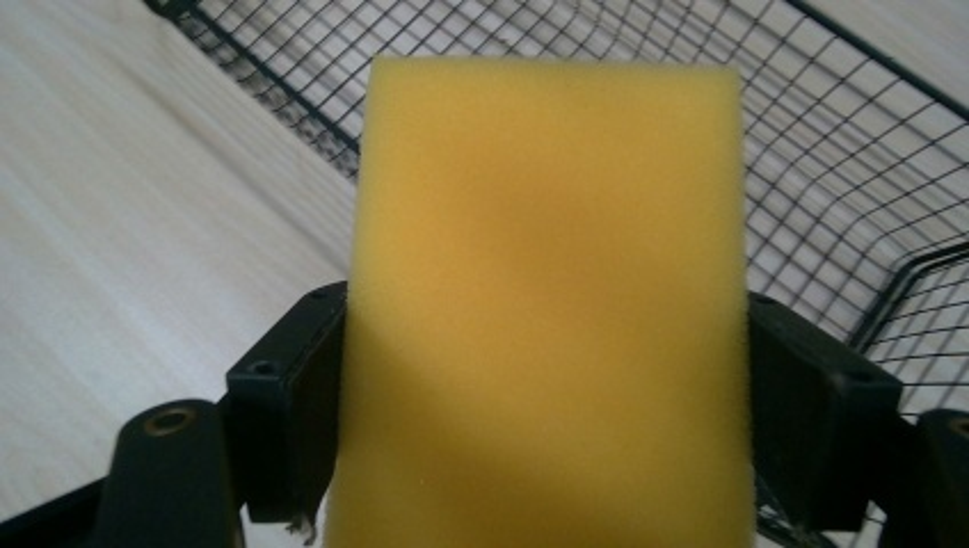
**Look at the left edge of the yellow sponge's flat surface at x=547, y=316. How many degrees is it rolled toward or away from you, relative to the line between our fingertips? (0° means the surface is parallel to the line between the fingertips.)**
Away by 1 deg.

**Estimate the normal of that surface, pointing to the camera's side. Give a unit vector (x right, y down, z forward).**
x=-0.01, y=-0.12, z=-0.99

